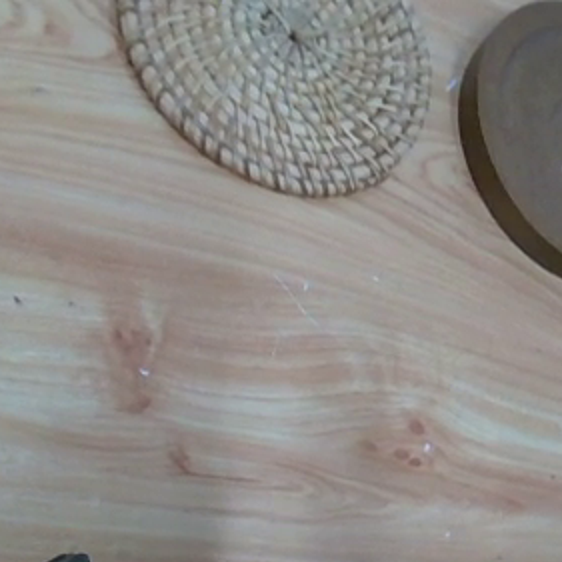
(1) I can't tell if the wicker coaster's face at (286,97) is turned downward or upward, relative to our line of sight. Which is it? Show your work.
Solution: Normal (right, down, forward): [0.37, -0.38, -0.85]
Result: up
